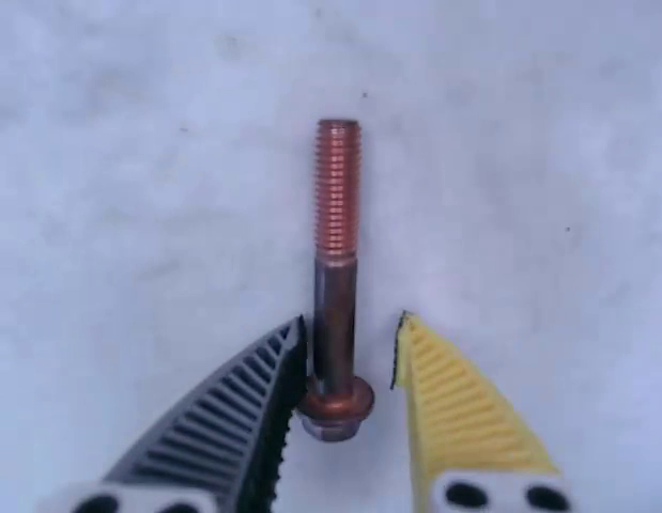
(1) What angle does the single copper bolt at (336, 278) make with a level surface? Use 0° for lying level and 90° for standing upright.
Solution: 7°
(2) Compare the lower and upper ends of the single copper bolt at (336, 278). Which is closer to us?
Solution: The upper end
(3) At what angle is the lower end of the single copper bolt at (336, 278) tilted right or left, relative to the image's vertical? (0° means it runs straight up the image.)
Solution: Left by 1°
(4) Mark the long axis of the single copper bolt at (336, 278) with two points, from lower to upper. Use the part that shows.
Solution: (334, 441) and (337, 120)
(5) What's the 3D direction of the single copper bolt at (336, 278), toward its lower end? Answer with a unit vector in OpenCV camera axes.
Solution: (-0.01, 0.96, 0.26)
